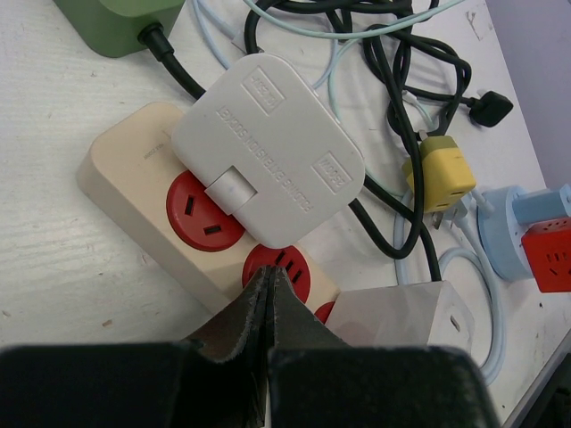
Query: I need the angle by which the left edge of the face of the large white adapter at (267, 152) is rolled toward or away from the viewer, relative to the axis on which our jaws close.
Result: away by 6 deg
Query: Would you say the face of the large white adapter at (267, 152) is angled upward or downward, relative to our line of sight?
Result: down
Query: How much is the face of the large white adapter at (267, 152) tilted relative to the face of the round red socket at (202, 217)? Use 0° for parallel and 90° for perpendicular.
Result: 54 deg
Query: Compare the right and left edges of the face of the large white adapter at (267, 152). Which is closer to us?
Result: right
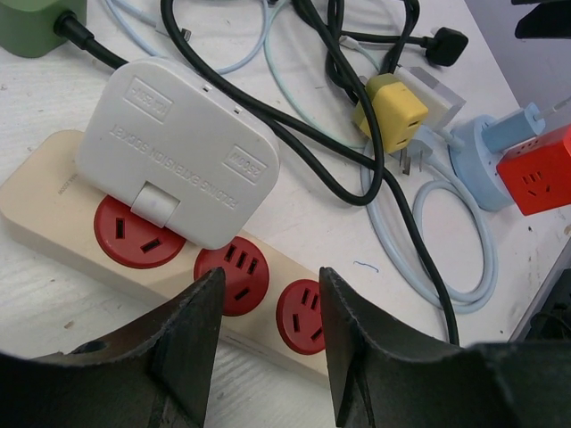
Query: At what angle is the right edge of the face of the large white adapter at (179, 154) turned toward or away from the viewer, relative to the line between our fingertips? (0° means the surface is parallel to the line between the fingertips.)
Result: toward by 1 deg
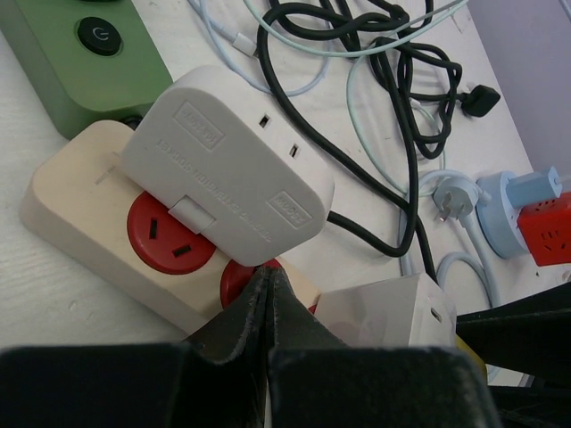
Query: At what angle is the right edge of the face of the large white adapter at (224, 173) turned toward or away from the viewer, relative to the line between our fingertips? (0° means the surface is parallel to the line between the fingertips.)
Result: toward by 12 deg
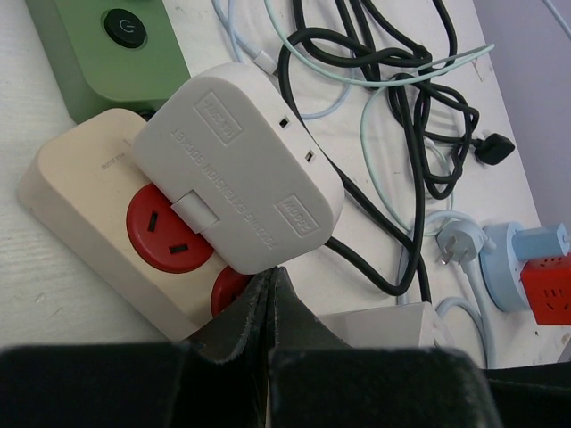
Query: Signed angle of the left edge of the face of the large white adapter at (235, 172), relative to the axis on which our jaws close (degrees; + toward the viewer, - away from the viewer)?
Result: -13
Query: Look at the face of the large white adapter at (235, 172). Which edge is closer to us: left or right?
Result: right
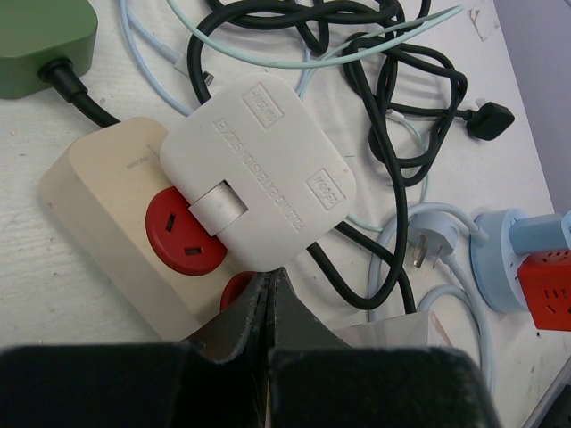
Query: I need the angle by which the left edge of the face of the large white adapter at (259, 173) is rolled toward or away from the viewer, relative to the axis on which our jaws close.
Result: toward by 1 deg
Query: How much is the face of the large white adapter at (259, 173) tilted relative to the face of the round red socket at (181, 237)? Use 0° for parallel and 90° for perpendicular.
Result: 51 deg
